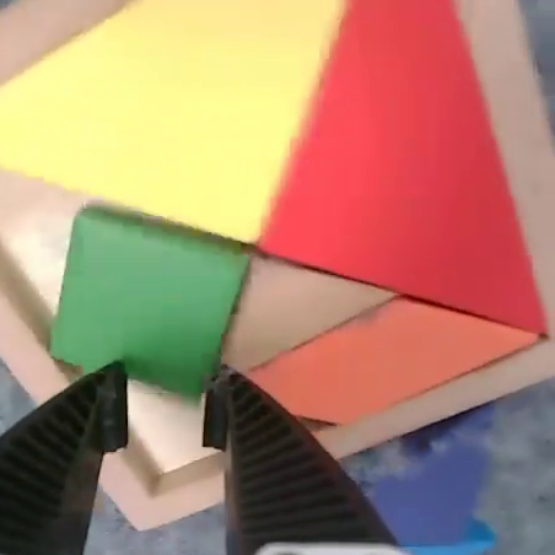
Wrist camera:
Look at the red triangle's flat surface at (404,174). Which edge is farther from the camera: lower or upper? lower
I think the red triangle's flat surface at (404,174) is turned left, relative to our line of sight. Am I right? no
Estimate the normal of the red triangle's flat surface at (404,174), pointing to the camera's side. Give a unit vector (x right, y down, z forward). [0.22, 0.41, -0.88]
